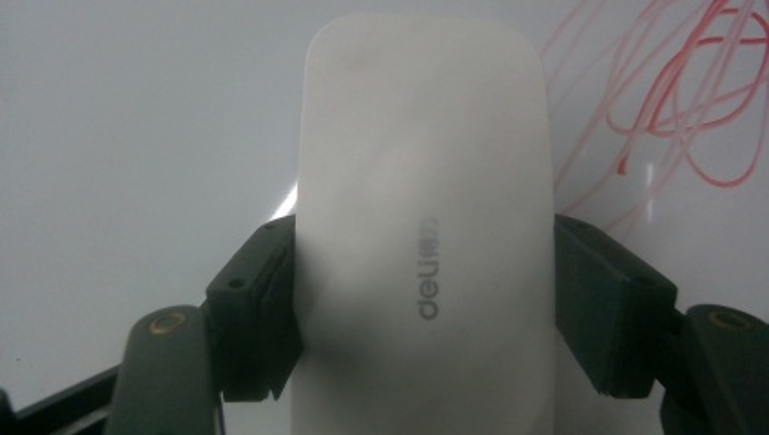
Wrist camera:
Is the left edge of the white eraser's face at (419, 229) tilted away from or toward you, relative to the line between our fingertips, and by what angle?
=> toward by 2 deg
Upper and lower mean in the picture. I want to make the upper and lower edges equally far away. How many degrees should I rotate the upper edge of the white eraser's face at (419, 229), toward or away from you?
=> turn it toward me by 7 deg
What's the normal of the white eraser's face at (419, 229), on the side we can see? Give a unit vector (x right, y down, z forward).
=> [0.03, -0.14, -0.99]
